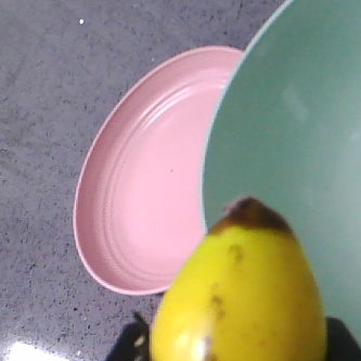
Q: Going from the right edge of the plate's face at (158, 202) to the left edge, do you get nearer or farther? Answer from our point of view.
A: Farther.
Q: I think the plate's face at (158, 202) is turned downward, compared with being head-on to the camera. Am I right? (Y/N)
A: N
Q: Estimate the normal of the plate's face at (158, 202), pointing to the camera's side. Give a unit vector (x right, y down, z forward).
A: [-0.64, -0.40, -0.65]
